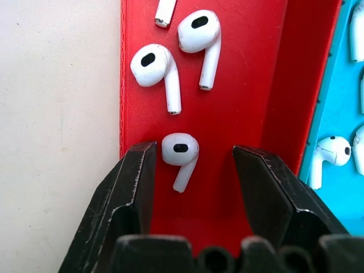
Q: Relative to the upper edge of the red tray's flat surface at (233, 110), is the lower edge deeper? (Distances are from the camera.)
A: Yes.
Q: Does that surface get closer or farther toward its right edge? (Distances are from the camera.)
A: Farther.
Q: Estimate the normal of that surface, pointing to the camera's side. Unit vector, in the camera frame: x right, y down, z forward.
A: (0.12, 0.26, -0.96)
